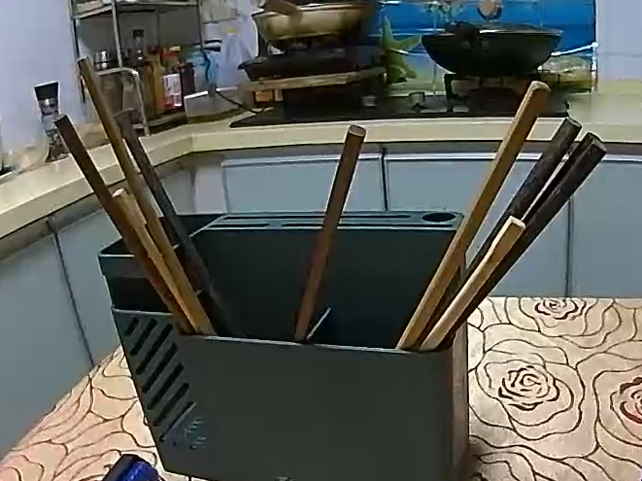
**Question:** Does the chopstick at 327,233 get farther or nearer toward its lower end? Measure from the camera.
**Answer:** Farther

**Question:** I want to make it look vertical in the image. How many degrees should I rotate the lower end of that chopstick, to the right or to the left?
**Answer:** Turn it to the right by 16°

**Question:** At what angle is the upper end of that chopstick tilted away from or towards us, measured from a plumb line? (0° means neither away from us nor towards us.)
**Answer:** Towards us by 27°

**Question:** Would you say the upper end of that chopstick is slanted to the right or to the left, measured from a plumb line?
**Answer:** To the right

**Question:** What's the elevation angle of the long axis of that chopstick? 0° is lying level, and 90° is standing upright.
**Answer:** 59°

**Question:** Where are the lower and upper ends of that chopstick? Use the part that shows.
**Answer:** 297,341 and 358,126

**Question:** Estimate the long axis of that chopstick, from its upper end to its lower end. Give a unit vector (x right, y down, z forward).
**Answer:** [-0.19, 0.70, 0.68]

